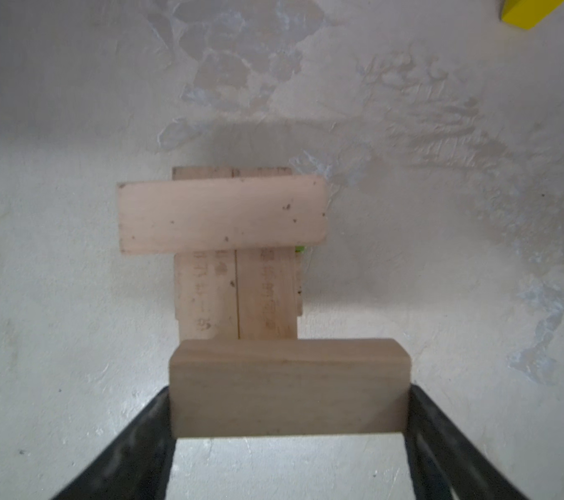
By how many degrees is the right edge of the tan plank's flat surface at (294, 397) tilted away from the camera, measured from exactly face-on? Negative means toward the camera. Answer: 3
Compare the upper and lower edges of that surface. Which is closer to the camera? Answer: the upper edge
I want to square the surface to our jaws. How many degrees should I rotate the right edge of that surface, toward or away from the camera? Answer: turn it 1° toward the camera
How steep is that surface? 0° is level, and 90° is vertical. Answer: 2°
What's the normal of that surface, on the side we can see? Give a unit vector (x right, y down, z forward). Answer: x=0.01, y=0.08, z=-1.00
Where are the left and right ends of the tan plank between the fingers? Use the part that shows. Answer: (165, 391) and (414, 388)
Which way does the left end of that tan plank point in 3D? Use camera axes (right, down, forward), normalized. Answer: x=-1.00, y=0.00, z=0.00
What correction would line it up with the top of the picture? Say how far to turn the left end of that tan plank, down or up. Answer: turn it 1° up
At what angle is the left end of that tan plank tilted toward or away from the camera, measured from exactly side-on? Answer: 2° toward the camera
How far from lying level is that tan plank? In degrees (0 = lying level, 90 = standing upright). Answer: 1°
